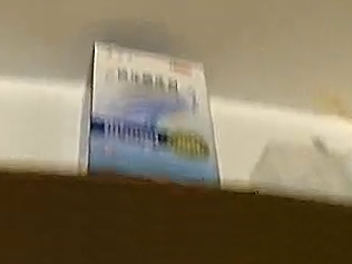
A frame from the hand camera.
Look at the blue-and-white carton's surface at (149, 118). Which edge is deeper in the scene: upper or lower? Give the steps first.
Normal (right, down, forward): (0.27, -0.79, -0.54)
Result: The upper edge.
